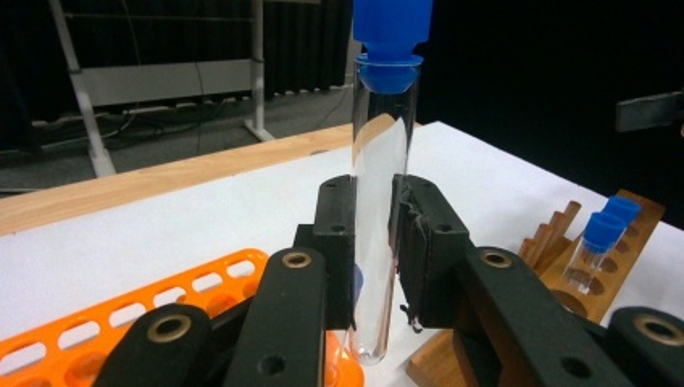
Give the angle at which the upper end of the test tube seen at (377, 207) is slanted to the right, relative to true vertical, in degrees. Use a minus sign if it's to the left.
-8

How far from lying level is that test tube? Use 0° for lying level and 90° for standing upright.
82 degrees

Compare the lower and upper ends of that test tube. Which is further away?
Lower

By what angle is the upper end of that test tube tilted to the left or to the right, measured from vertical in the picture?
3 degrees right

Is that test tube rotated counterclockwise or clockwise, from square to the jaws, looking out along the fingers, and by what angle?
0 degrees

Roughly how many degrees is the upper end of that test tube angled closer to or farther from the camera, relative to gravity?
3 degrees farther

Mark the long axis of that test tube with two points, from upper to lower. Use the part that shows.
(384, 54) and (369, 365)

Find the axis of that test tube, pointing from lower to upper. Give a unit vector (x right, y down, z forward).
x=-0.01, y=-0.88, z=-0.47

